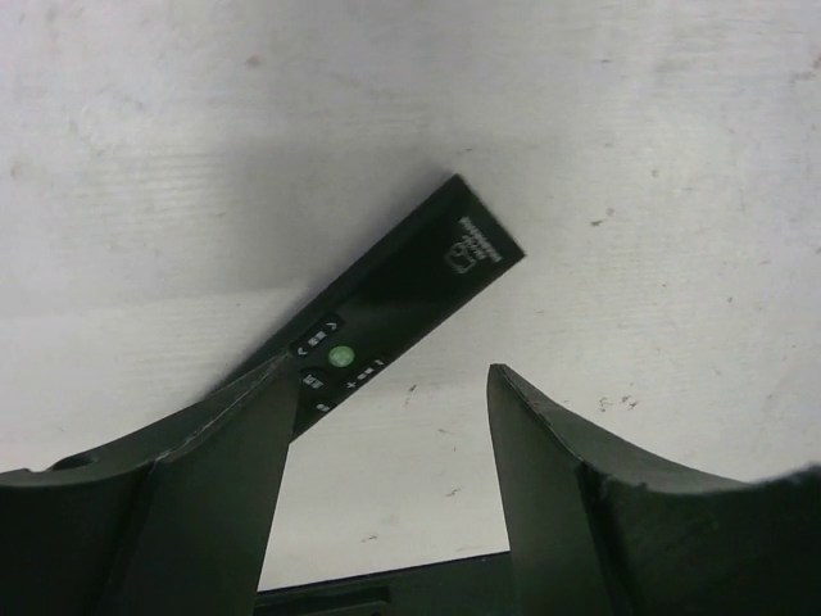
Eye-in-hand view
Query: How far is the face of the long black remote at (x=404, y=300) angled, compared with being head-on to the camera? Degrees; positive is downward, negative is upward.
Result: 32
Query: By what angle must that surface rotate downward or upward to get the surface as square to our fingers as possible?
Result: turn it 18 degrees down
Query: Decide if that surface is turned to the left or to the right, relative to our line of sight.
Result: right
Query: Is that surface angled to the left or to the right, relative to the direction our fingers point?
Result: right
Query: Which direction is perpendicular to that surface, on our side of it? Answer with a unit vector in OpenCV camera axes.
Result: (0.16, 0.53, -0.83)
